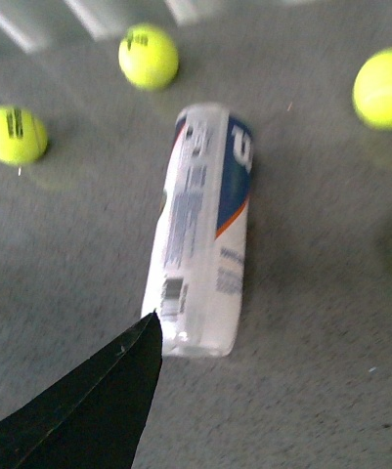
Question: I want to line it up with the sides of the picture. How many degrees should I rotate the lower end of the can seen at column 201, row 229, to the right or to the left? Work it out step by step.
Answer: Ends: lower column 189, row 356; upper column 214, row 103
Result: Turn it 6° to the right

